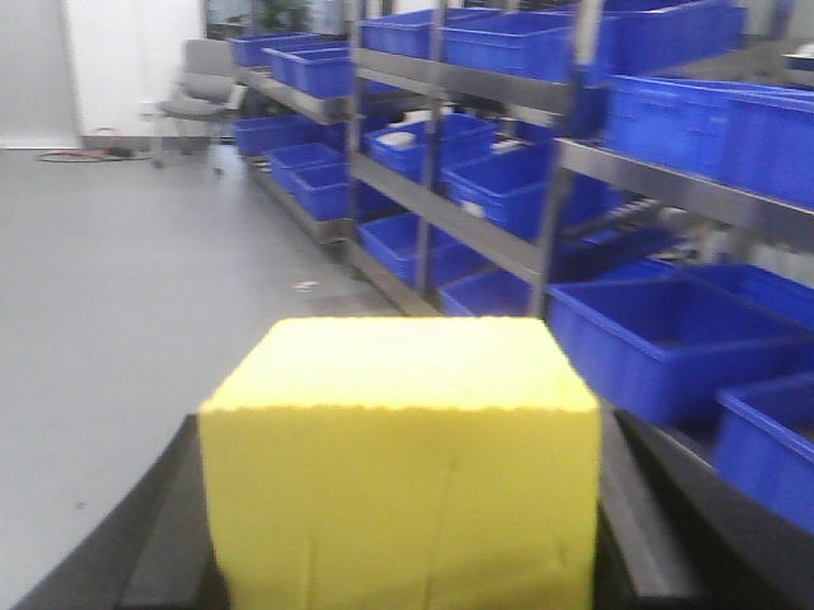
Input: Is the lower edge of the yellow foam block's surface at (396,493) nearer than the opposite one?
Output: No.
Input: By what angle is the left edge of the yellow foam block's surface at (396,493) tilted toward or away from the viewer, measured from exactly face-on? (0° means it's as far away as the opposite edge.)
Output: Toward the viewer by 1 deg.
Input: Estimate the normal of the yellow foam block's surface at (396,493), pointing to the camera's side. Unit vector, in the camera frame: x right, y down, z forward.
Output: (0.02, 0.32, -0.95)
